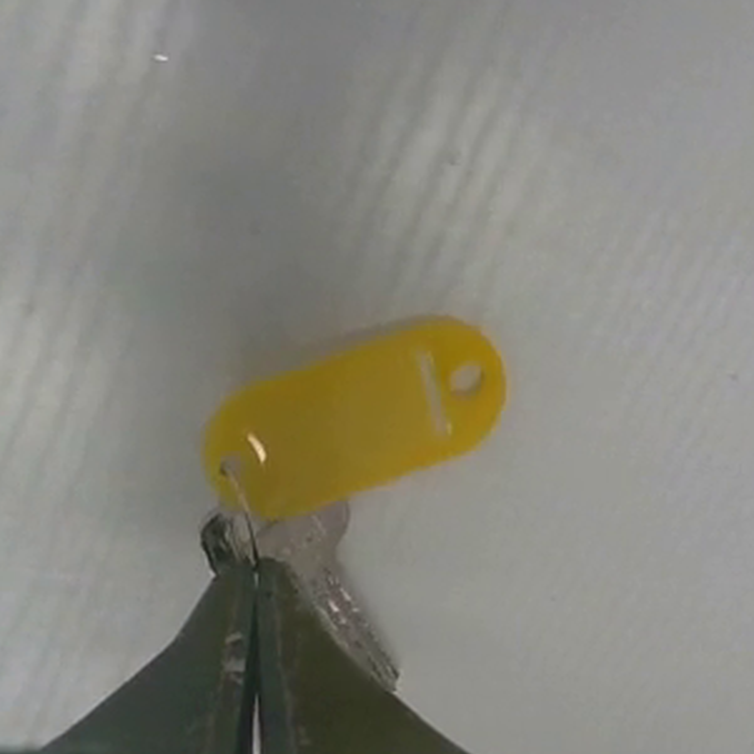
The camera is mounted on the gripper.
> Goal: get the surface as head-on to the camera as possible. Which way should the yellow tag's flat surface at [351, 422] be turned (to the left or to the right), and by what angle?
turn it left by 6 degrees
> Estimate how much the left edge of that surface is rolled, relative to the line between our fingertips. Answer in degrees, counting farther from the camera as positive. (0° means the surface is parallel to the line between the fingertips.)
-1
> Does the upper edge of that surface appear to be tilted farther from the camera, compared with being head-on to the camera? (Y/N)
N
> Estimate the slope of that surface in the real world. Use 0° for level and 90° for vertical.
6 degrees
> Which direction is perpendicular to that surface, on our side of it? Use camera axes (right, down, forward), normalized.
(0.12, 0.26, -0.96)
